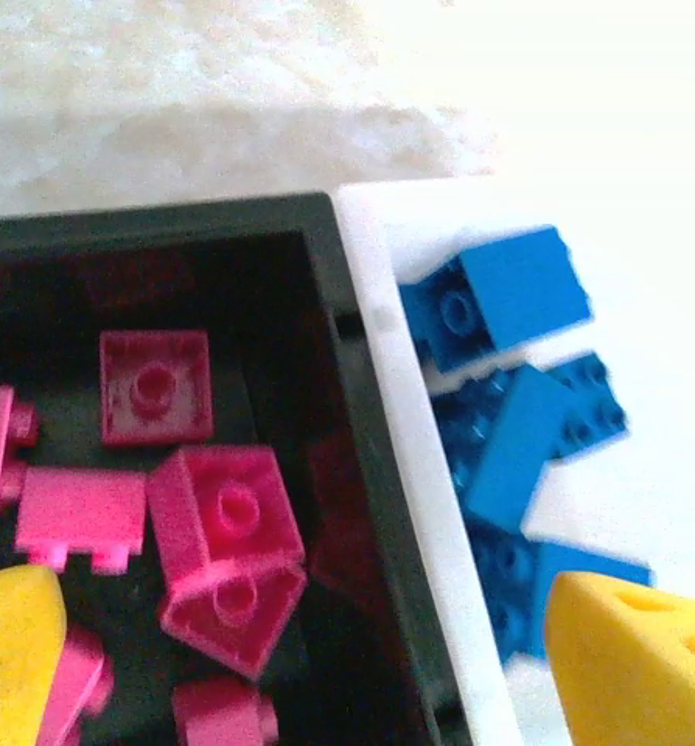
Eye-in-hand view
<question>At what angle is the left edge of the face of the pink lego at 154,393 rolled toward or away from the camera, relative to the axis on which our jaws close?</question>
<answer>16° toward</answer>
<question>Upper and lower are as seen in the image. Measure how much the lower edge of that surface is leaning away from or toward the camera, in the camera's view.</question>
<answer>9° toward</answer>
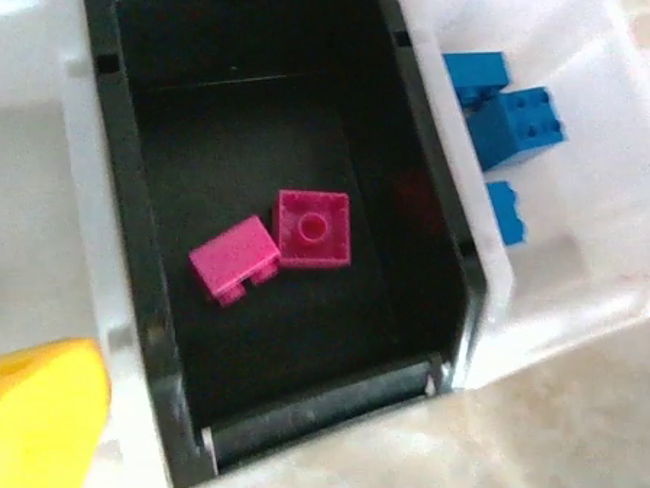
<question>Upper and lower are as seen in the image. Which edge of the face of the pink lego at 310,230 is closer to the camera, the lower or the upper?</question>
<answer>lower</answer>
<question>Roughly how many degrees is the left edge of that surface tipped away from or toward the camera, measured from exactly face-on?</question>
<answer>6° toward</answer>
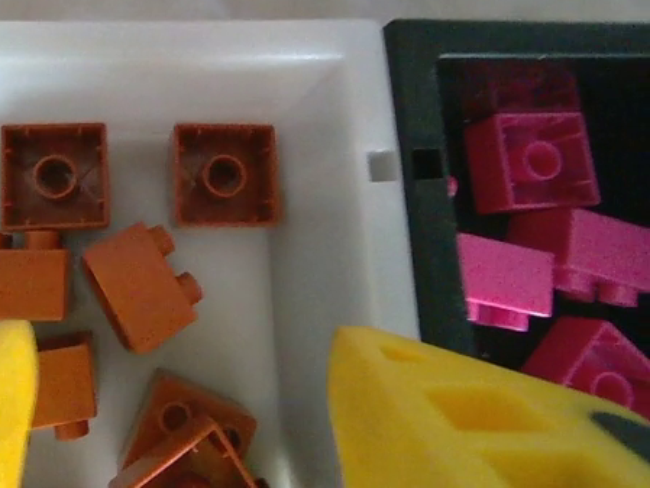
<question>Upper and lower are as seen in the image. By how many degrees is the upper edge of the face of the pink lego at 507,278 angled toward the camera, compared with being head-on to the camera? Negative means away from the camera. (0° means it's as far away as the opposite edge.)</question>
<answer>-1</answer>
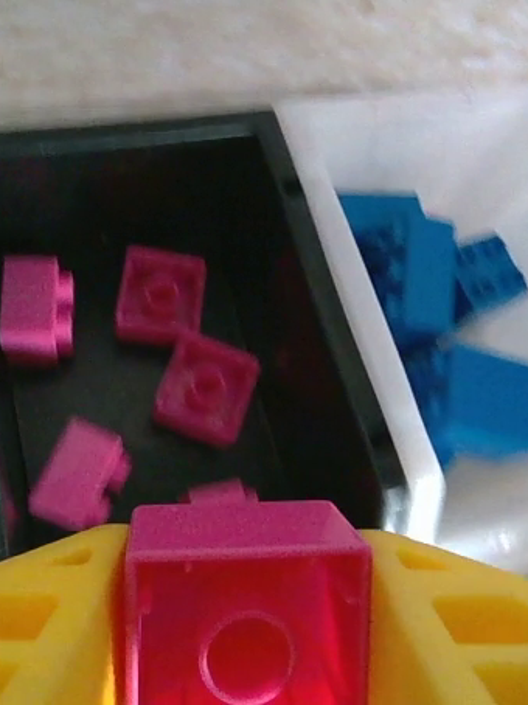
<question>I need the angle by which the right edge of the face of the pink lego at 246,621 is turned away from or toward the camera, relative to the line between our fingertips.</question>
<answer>7° away</answer>
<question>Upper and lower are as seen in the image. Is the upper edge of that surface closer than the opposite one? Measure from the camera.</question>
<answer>yes</answer>
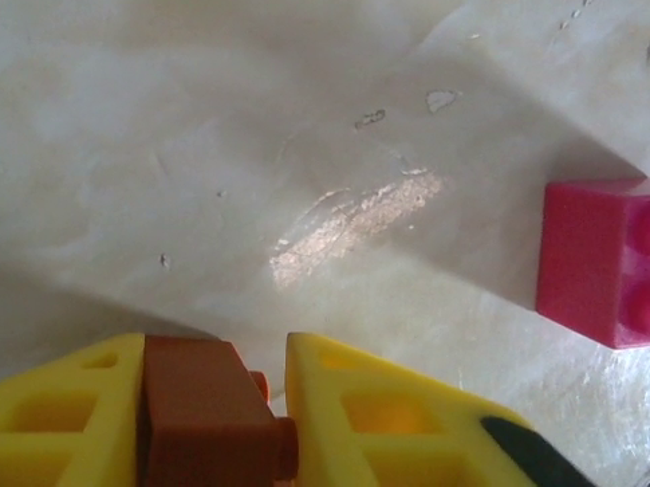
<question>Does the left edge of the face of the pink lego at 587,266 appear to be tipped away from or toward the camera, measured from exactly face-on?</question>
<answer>away</answer>
